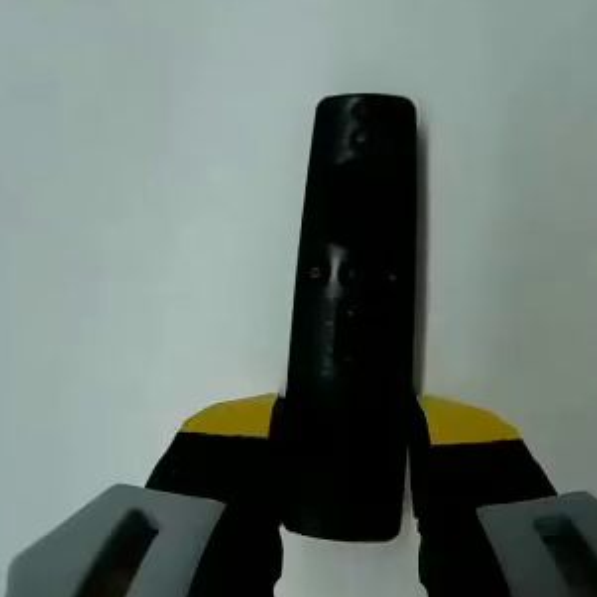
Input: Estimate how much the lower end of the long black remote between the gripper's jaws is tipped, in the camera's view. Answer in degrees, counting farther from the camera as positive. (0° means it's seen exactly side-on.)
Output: -6
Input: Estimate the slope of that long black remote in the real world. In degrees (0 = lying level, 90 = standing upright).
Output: 0 deg
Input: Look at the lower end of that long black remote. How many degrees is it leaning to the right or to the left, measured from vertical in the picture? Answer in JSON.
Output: {"direction": "left", "degrees": 6}
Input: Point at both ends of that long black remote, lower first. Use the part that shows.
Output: x=327, y=539 and x=375, y=94
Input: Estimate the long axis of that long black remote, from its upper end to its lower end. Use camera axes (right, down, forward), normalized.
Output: (-0.14, 0.98, -0.11)
